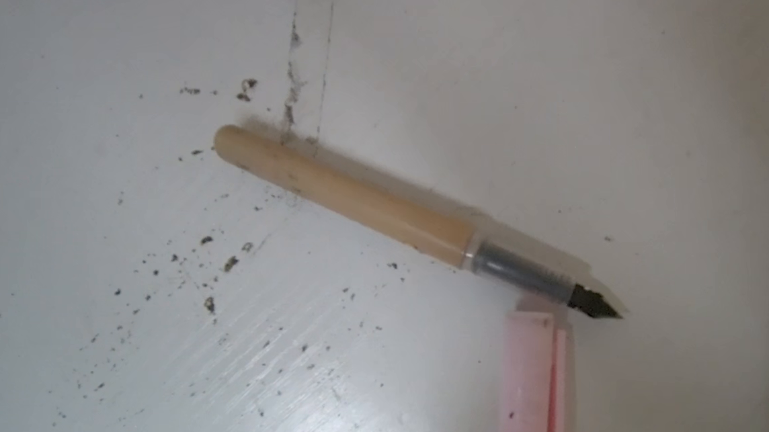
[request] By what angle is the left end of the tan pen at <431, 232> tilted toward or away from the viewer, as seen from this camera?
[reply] 16° away from the viewer
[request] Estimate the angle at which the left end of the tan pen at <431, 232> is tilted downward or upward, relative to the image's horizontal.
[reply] 24° upward
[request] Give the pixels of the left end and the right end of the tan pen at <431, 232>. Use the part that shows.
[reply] <214, 137> and <619, 315>
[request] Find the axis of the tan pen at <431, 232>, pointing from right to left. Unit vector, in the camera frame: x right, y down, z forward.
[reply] [-0.88, -0.35, 0.33]
